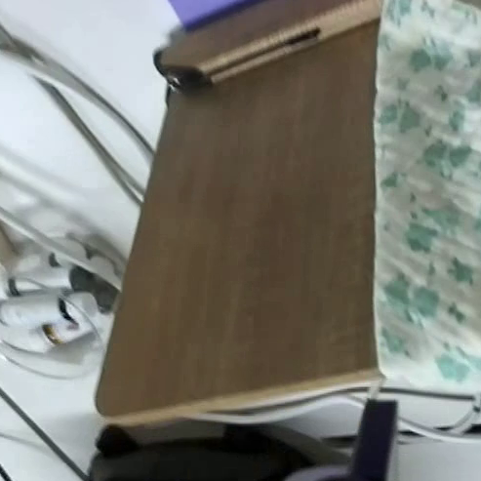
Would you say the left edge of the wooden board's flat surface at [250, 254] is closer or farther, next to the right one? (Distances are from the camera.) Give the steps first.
Normal (right, down, forward): [-0.60, -0.53, -0.60]
Result: Farther
